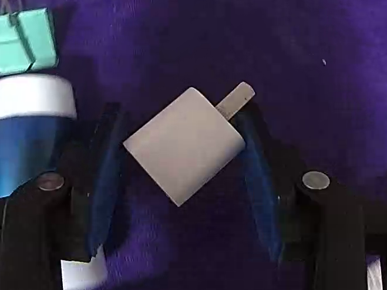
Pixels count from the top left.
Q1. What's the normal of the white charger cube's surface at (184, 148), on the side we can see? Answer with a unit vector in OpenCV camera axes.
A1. [0.10, -0.13, -0.99]

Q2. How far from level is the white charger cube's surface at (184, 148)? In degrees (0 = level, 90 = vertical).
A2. 4°

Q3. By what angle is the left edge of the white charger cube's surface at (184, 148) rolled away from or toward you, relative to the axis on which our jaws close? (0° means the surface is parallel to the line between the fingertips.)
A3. toward by 3°

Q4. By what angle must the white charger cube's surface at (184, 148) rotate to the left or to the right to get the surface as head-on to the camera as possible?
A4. turn it left by 4°

